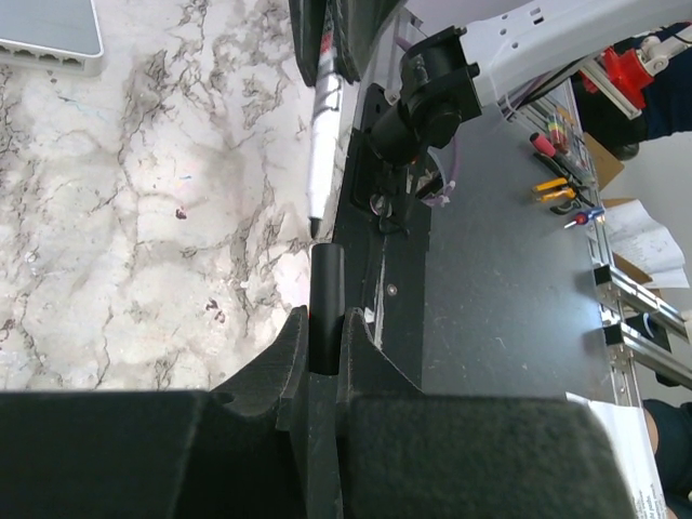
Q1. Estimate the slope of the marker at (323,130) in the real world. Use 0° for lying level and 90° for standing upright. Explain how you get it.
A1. Ends: upper (332,5); lower (316,238)
Axis, lower to upper (right, down, forward): x=0.05, y=-0.97, z=0.25
Up: x=0.55, y=-0.36, z=-0.75
Result: 11 degrees

